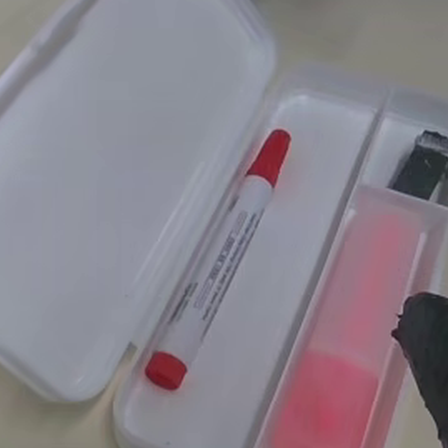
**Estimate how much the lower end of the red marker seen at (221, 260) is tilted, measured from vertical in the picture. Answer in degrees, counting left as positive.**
26

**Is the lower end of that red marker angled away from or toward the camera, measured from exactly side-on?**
Toward

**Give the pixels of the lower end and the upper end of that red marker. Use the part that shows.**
(159, 385) and (285, 131)

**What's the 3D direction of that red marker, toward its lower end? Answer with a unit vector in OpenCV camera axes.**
x=-0.37, y=0.73, z=-0.58

